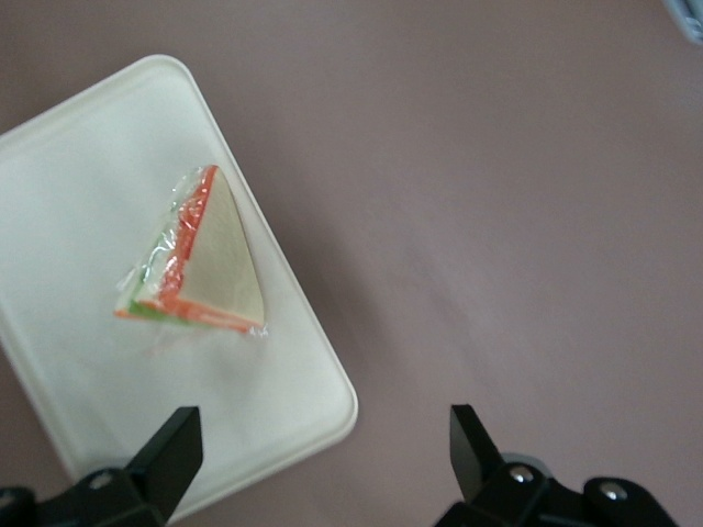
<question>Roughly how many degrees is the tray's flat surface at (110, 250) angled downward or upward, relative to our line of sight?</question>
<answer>0 degrees</answer>
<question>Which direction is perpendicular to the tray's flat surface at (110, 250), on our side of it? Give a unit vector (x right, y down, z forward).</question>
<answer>x=-0.04, y=0.02, z=-1.00</answer>
